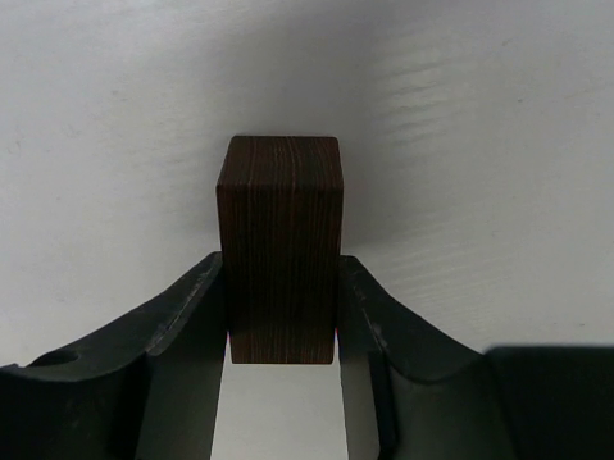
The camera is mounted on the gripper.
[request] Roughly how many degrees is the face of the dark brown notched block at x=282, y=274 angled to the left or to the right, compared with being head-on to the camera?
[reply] 3 deg to the left
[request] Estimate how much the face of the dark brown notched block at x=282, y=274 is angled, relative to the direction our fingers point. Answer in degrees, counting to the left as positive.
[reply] 1
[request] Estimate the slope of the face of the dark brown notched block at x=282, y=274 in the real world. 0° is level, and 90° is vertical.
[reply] 1 deg
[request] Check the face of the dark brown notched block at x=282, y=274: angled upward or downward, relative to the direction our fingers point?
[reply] Upward
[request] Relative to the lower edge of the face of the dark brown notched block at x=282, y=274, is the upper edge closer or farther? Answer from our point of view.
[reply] Closer
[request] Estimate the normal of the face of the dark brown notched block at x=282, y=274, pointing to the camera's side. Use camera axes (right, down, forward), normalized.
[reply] x=-0.01, y=0.57, z=-0.82
